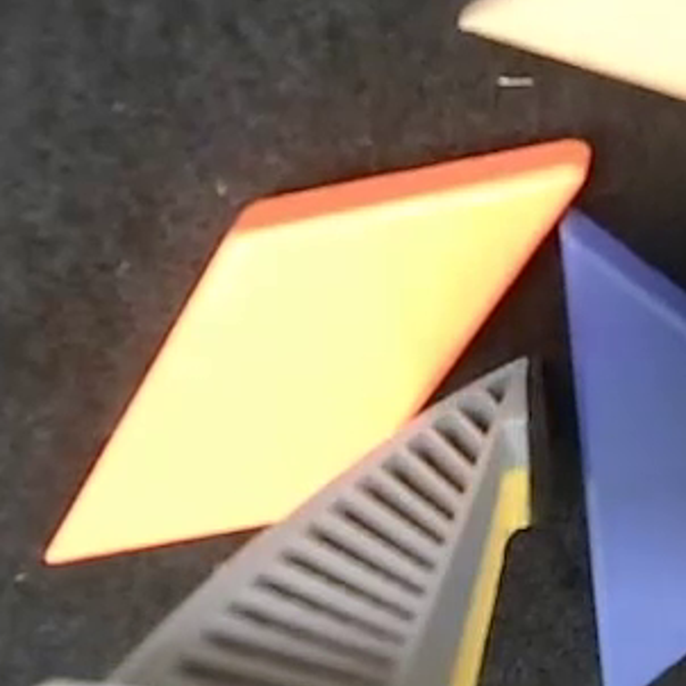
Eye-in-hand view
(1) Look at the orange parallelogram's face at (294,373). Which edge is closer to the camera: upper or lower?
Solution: Upper
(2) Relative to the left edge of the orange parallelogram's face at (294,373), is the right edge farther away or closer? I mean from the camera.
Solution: Closer
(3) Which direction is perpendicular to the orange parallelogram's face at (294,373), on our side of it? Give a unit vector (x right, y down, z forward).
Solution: x=-0.19, y=0.52, z=-0.83
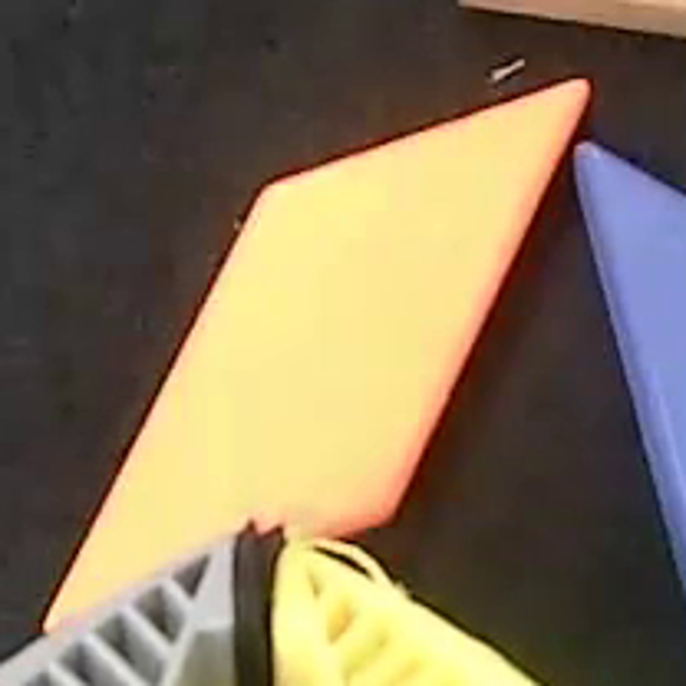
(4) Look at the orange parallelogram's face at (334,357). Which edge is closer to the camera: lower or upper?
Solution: Lower
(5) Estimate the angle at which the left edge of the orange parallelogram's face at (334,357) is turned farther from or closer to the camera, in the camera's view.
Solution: 4 degrees farther
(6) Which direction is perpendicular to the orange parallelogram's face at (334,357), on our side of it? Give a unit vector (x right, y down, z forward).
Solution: x=-0.06, y=-0.21, z=-0.98
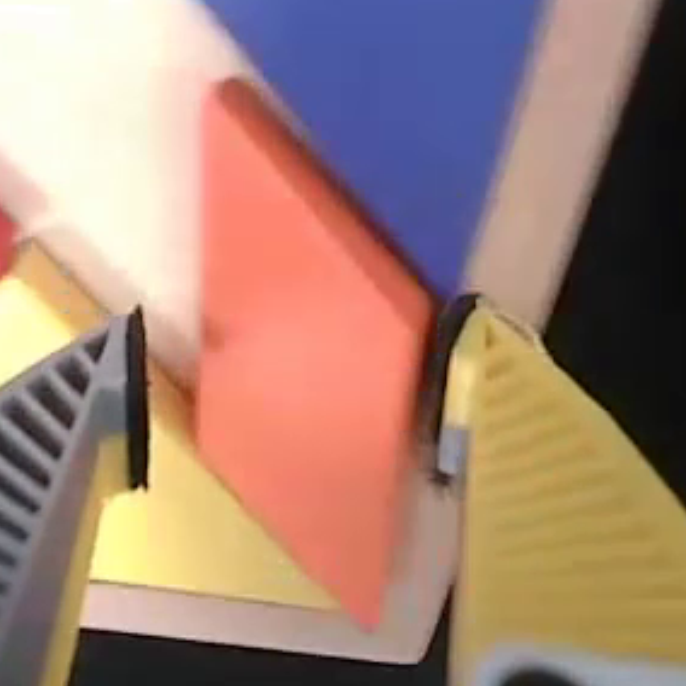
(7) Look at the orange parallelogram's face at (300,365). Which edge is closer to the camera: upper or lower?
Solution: Upper
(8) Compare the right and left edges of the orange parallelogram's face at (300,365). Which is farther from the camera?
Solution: Left
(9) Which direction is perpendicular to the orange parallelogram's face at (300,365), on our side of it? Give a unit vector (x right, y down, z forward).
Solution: x=-0.22, y=0.61, z=-0.76
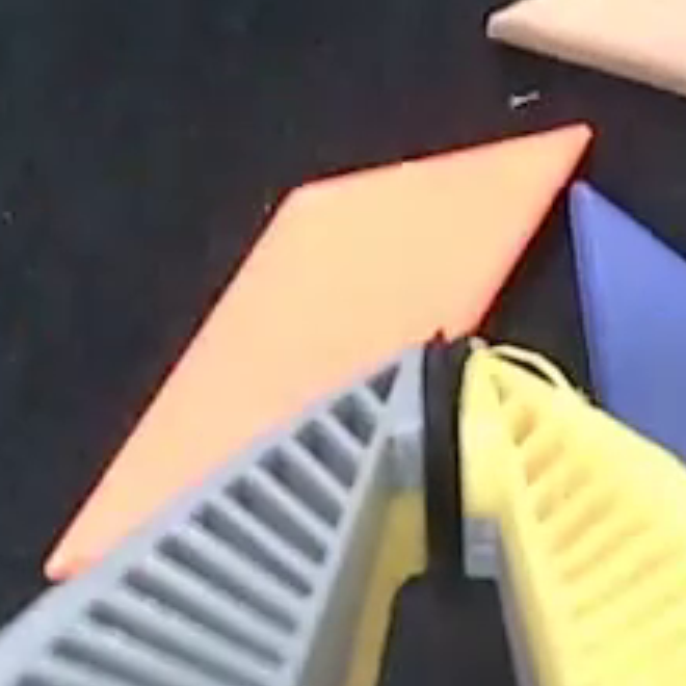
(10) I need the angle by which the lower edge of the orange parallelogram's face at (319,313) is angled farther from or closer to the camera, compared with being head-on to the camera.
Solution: 6 degrees closer
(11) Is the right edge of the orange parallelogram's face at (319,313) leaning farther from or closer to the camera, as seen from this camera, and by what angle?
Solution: 3 degrees closer
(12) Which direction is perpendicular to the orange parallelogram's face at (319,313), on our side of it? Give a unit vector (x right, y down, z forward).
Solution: x=-0.04, y=-0.08, z=-1.00
